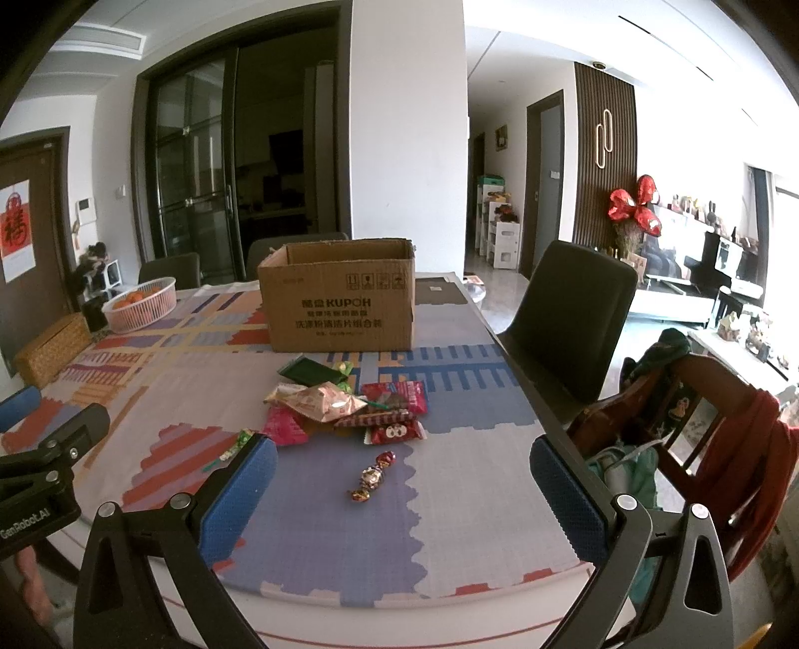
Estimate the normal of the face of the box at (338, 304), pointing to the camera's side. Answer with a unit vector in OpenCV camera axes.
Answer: (0.00, 0.48, -0.88)
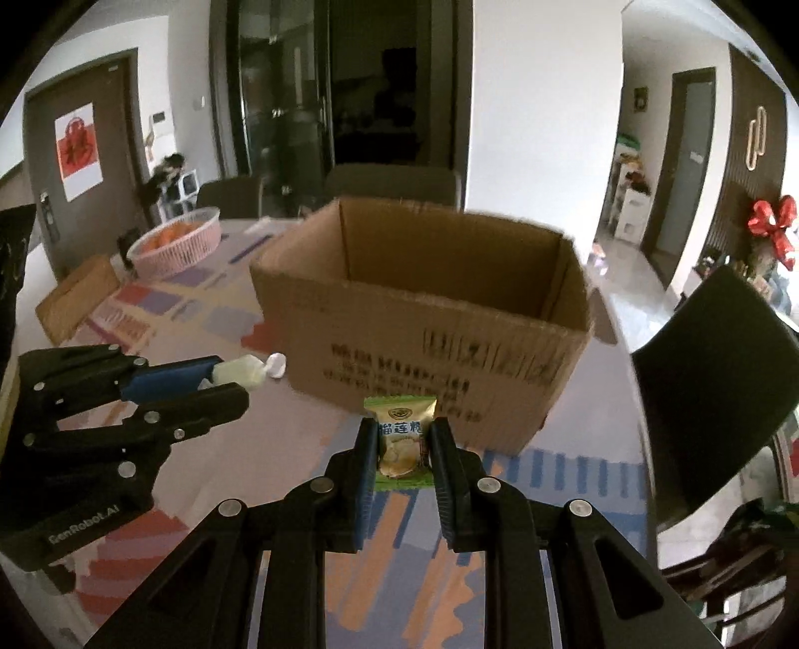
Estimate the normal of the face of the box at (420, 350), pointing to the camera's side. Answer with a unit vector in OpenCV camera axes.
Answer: (-0.36, 0.63, -0.69)
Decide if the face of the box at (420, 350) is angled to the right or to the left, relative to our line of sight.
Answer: To the left
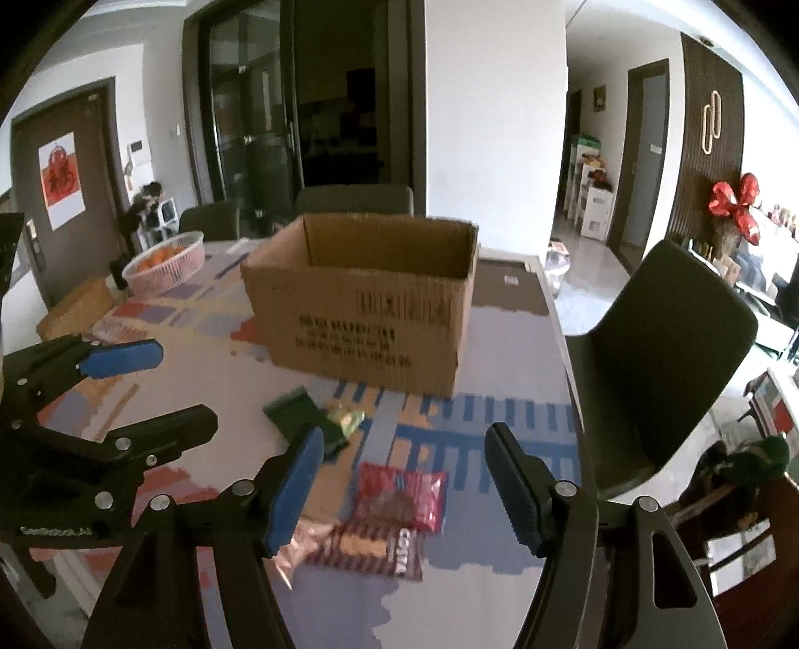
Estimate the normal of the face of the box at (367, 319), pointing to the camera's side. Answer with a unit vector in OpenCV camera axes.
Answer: (-0.27, 0.62, -0.74)
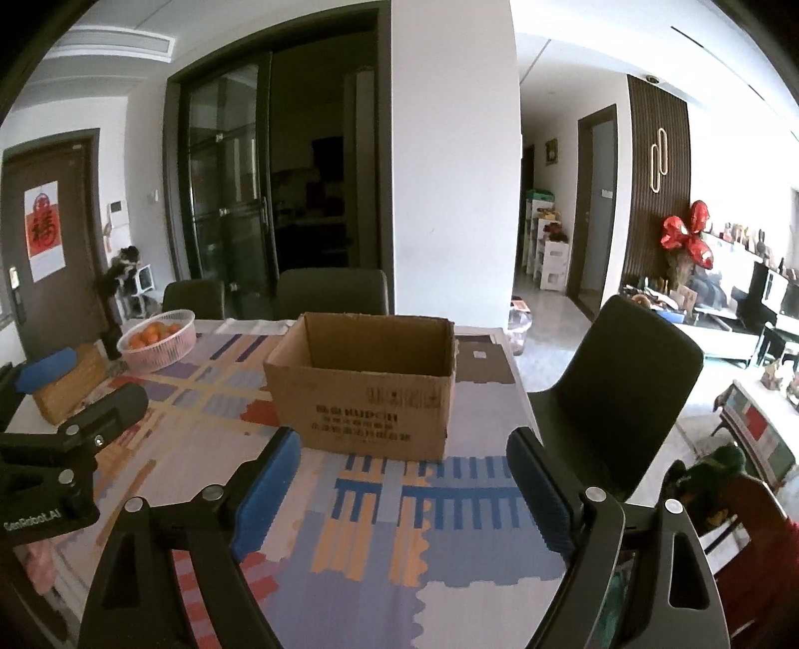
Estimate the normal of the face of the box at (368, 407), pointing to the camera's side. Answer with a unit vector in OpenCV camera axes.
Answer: (-0.15, 0.46, -0.88)
